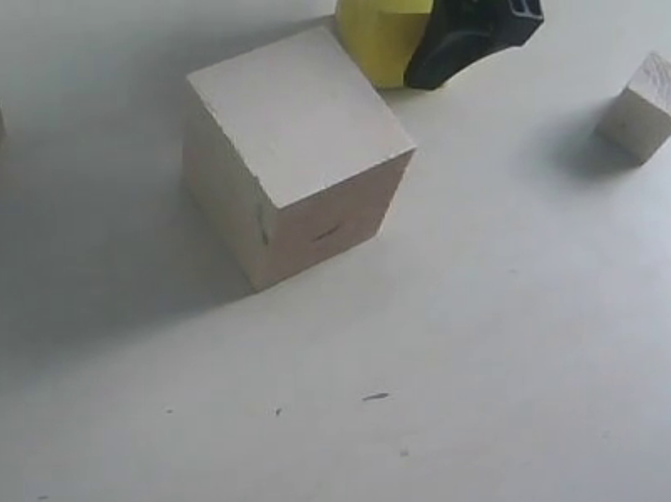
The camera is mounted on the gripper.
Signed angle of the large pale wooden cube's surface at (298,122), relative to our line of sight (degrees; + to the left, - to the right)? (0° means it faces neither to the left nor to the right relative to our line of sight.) -12
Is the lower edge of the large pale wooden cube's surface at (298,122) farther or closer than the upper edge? Closer.
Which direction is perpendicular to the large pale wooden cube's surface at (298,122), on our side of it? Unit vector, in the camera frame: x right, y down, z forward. [0.20, -0.50, -0.84]
